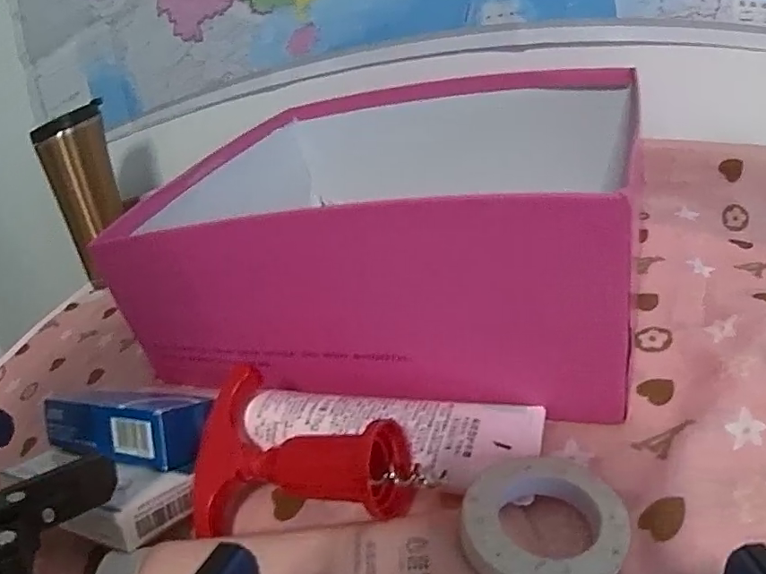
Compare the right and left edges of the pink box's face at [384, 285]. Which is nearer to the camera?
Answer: Right.
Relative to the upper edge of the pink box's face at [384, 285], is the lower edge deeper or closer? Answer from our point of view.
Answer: Deeper.
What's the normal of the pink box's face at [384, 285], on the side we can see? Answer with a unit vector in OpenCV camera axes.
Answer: [-0.39, 0.54, -0.75]
